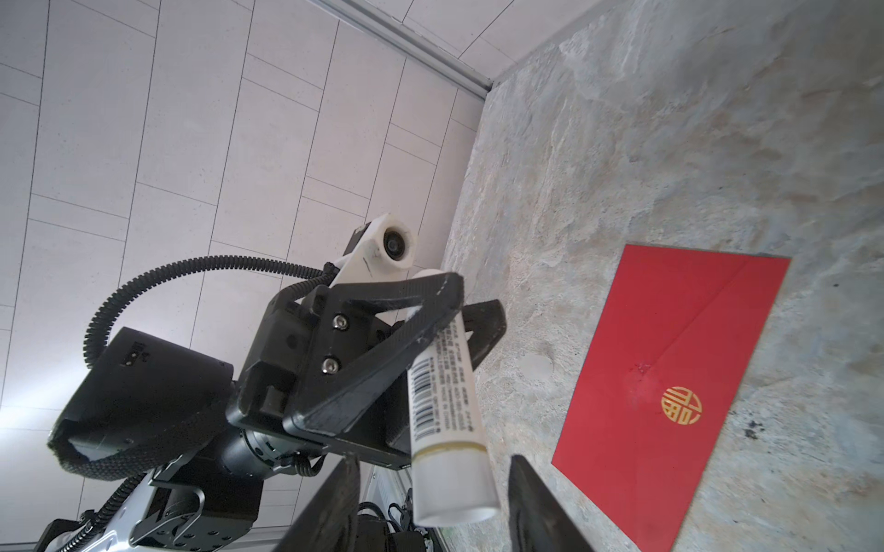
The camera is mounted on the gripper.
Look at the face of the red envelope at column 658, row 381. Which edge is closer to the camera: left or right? right
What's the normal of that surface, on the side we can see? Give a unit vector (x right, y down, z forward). x=-0.87, y=-0.25, z=-0.43
